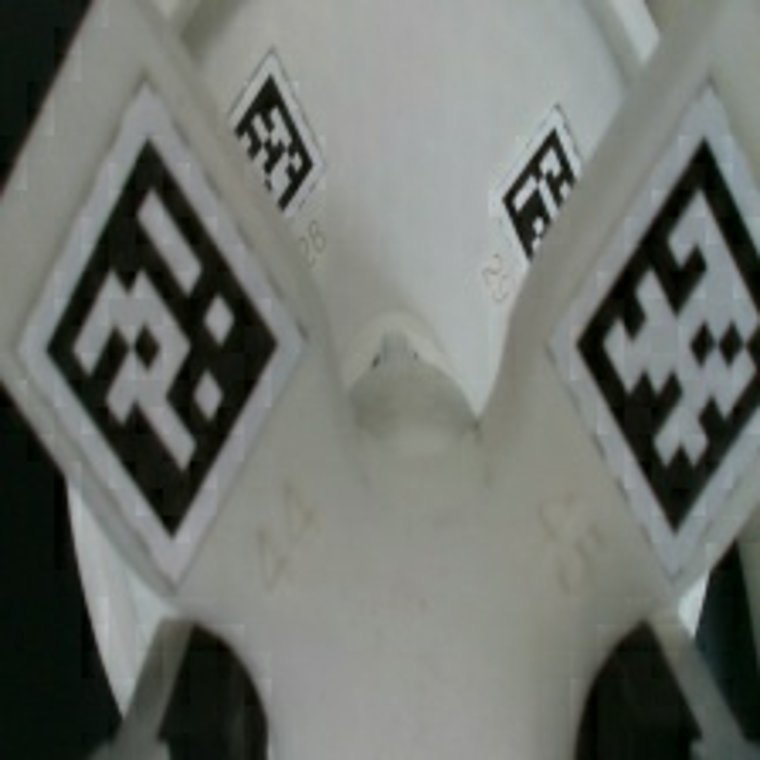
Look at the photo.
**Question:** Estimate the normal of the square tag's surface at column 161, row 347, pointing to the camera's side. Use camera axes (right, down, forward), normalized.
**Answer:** x=0.06, y=0.34, z=-0.94

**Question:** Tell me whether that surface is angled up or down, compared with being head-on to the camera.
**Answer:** Down

